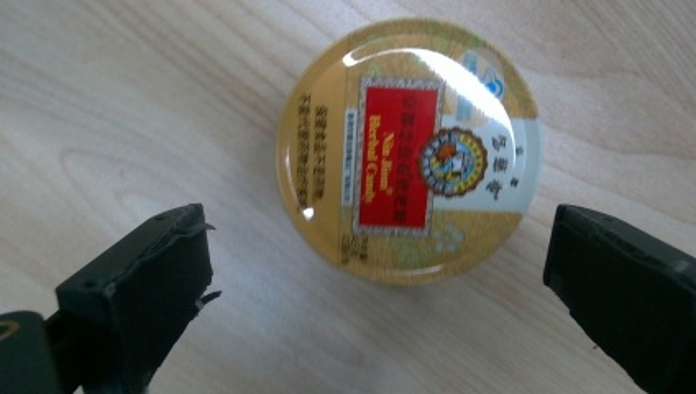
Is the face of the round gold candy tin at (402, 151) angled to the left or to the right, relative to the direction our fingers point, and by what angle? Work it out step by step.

Normal (right, down, forward): x=0.01, y=0.22, z=-0.98
Fingers: x=-0.01, y=-0.31, z=0.95
Result: 0 degrees

